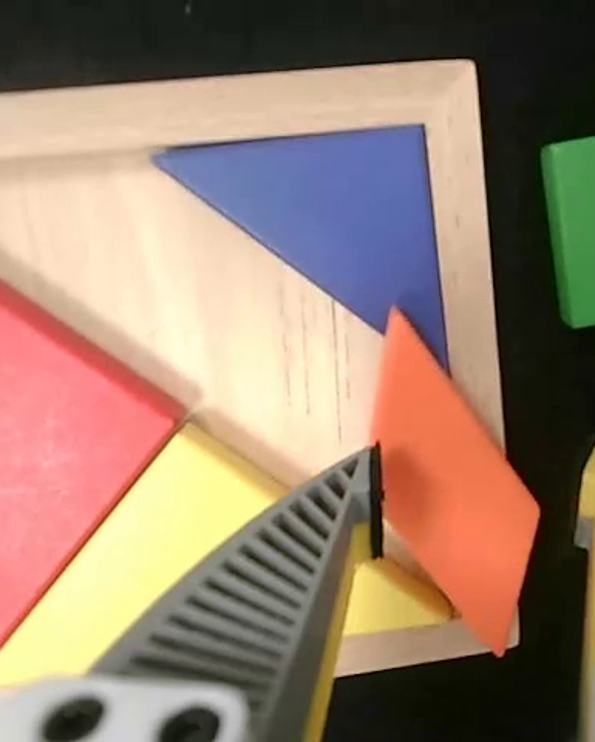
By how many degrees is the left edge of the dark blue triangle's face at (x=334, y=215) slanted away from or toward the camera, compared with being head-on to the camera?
4° away
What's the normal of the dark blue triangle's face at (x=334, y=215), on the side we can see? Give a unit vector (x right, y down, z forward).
(-0.11, 0.30, -0.95)
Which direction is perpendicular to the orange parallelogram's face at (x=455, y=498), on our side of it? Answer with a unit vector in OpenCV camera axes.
(-0.04, 0.21, -0.98)
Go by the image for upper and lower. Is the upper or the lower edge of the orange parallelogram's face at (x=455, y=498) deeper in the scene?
Lower
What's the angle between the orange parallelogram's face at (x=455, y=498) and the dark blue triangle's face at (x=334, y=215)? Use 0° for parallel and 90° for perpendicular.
7°
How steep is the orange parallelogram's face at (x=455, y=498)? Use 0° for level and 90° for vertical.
2°
